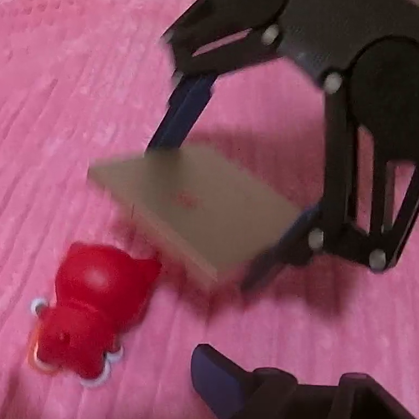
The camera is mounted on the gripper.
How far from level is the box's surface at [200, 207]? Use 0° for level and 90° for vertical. 17 degrees.
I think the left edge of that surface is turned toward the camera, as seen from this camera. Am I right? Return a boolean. True
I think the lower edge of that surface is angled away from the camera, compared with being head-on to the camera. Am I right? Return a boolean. False
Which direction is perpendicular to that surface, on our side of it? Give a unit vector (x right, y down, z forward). x=0.26, y=-0.79, z=-0.56
